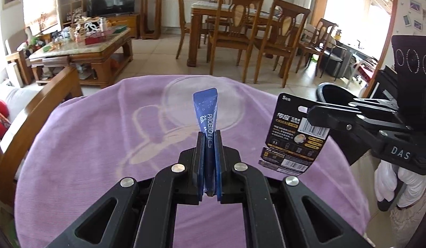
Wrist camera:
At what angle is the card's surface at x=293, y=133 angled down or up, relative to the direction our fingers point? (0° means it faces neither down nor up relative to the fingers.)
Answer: 3 deg down.
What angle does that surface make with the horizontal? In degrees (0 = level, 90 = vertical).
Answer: 78 deg.
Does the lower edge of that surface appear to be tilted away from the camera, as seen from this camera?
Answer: Yep.
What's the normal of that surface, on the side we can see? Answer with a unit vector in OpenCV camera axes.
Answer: x=-0.52, y=0.40, z=-0.75
